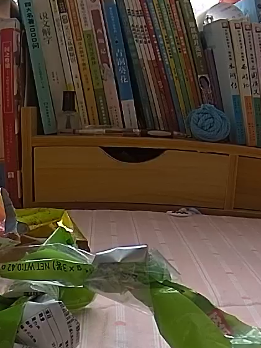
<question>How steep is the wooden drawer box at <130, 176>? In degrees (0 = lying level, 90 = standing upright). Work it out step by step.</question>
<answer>Ends: left <32, 176>; right <228, 182>
Axis, right to left (right, down, forward): x=-1.00, y=-0.03, z=-0.07
Up: x=0.04, y=-0.99, z=-0.15
Result: 0 degrees.</answer>
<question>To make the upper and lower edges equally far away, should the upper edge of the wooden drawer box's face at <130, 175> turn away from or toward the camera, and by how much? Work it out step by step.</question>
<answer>Normal (right, down, forward): x=0.07, y=0.06, z=-1.00
Result: Turn it 4 degrees away from the camera.</answer>
